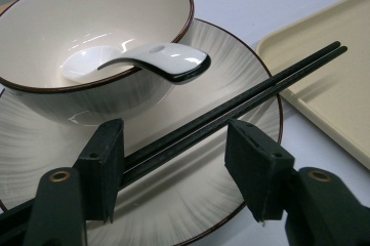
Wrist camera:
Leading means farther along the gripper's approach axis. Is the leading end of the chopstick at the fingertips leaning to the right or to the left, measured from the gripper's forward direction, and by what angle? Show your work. Ends: right (x=344, y=44); left (x=114, y=178)
Axis, left to right (right, down, forward): (0.76, -0.42, 0.49)
Fingers: (-0.14, -0.30, 0.94)
Result: to the right by 59°
